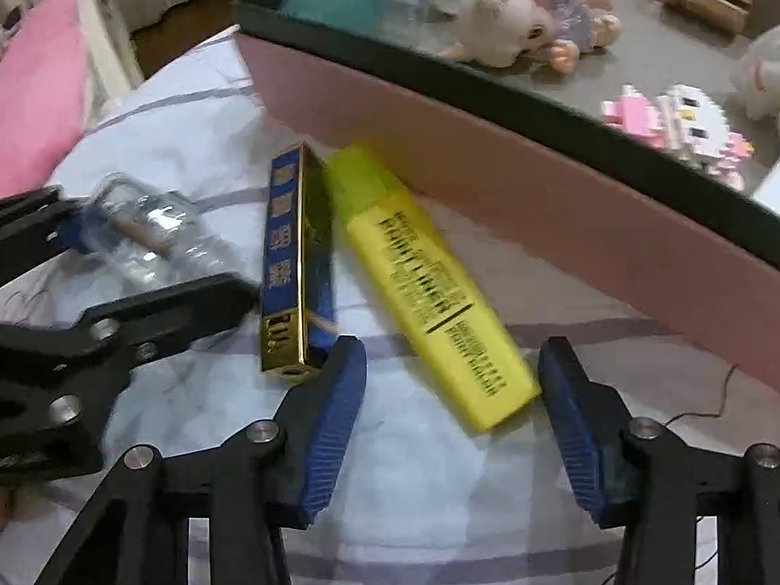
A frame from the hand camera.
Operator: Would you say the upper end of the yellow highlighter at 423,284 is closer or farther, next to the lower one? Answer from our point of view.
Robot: Farther.
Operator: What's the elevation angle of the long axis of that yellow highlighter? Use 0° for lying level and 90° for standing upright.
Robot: 3°.
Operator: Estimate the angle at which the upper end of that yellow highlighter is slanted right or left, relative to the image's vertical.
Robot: 34° left.
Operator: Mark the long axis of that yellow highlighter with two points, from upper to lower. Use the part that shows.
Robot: 337,151 and 513,414
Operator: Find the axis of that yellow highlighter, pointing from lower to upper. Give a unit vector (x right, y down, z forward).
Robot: x=-0.49, y=-0.79, z=0.38
